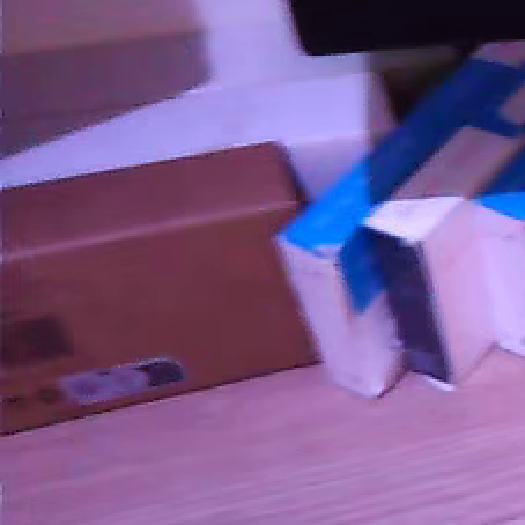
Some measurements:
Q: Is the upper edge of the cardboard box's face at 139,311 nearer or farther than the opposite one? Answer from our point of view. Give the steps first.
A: Normal (right, down, forward): x=0.08, y=0.58, z=-0.81
Result: nearer
